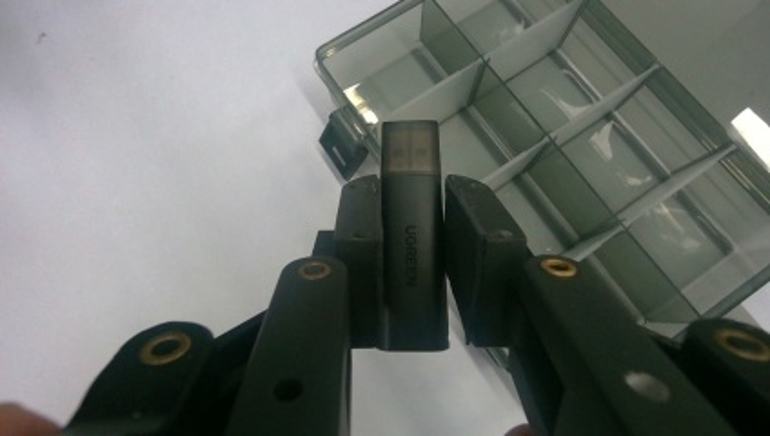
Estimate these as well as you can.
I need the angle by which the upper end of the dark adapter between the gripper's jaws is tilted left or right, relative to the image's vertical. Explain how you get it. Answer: Ends: upper [411, 121]; lower [415, 349]
Result: Left by 1°
